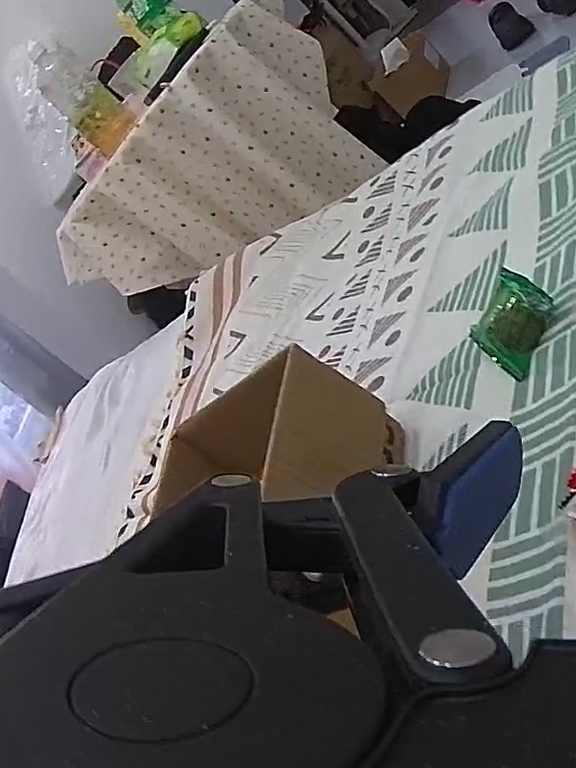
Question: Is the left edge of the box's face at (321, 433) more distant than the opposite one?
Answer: no

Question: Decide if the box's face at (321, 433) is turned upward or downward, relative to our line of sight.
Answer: up

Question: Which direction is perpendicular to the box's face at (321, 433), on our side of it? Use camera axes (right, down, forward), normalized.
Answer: (0.56, -0.46, -0.68)

